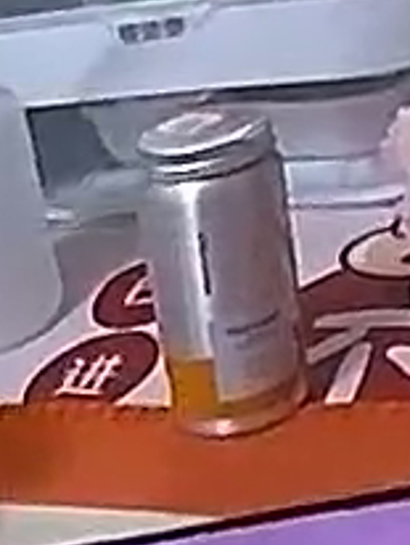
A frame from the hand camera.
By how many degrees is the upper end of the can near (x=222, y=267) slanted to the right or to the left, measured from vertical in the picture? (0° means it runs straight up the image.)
left by 7°
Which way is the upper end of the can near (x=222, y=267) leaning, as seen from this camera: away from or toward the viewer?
toward
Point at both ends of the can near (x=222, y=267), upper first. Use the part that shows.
(x=204, y=103) and (x=244, y=430)
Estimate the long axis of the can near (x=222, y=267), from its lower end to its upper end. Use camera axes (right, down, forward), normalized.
[-0.16, -0.94, -0.31]
